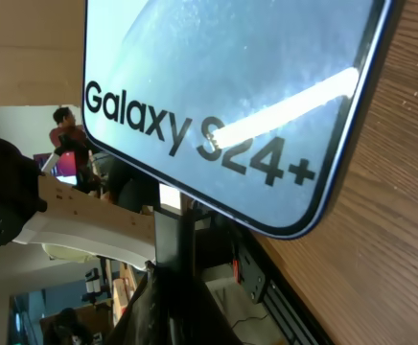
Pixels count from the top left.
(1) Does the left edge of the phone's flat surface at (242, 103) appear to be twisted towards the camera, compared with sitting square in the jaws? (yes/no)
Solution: no
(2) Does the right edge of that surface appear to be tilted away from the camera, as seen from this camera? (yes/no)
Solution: no
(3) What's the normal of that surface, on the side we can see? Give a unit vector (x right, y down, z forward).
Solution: (-0.56, 0.12, -0.82)
